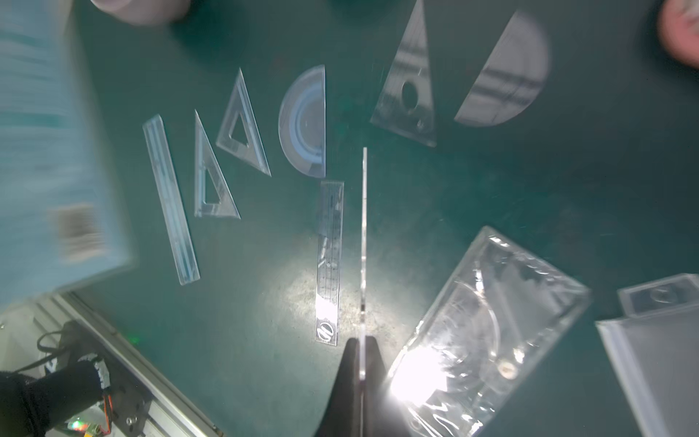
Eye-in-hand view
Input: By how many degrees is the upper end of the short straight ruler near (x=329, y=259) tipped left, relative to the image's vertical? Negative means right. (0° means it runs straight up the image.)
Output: -3
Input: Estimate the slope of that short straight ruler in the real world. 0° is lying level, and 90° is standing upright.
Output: 0 deg
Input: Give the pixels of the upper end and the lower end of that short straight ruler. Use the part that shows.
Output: (x=333, y=181) and (x=325, y=345)
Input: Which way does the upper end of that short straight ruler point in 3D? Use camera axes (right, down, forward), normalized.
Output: (0.05, -1.00, -0.04)
